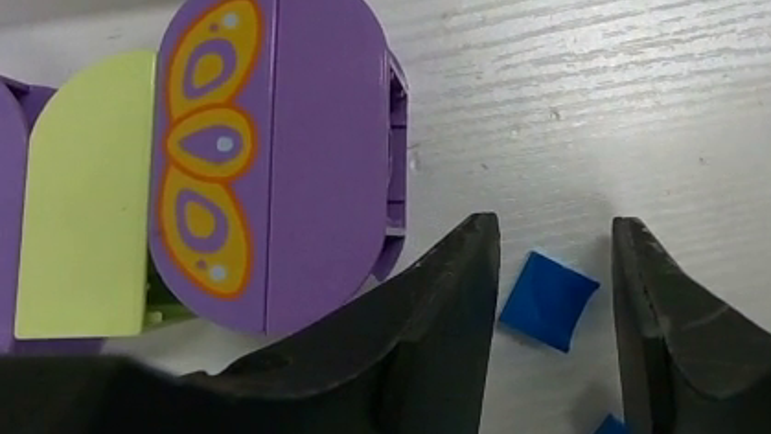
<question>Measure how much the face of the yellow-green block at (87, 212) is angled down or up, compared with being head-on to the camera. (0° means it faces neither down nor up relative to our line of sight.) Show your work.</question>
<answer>Normal (right, down, forward): (-0.15, -0.05, -0.99)
Result: 4° up</answer>
